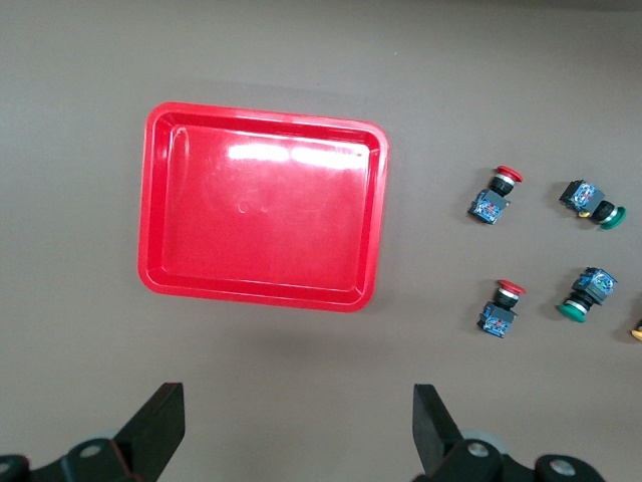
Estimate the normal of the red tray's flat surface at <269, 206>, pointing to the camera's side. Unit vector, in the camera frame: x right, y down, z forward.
(-0.01, 0.09, -1.00)
